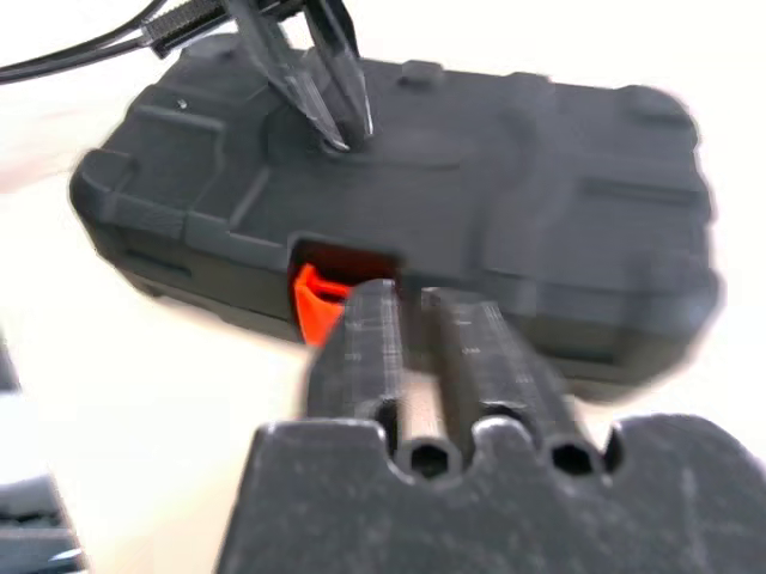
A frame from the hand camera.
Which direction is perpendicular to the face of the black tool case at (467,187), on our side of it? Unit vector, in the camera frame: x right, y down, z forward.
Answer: [-0.03, -0.56, -0.83]
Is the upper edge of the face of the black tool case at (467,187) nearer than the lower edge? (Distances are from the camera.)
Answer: no
